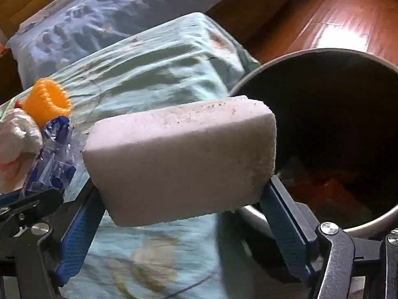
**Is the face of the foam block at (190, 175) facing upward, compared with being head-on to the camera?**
no

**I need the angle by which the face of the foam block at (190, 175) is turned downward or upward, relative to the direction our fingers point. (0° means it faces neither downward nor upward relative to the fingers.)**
downward by 10°

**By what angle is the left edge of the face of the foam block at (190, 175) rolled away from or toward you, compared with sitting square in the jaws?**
toward me by 6°

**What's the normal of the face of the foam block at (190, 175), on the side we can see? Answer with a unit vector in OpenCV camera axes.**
(0.17, 0.55, -0.82)

